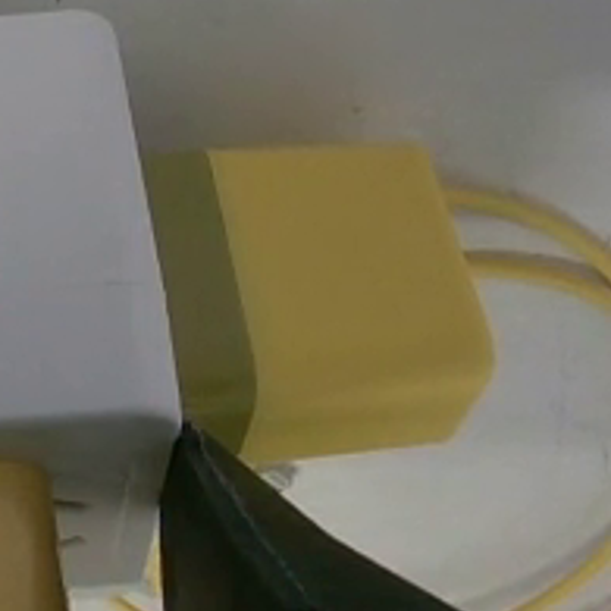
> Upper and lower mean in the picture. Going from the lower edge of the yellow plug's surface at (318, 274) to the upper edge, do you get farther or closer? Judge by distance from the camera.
farther
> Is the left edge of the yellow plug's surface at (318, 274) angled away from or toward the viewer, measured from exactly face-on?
toward
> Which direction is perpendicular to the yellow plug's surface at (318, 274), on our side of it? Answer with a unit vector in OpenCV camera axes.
[0.28, -0.46, -0.84]
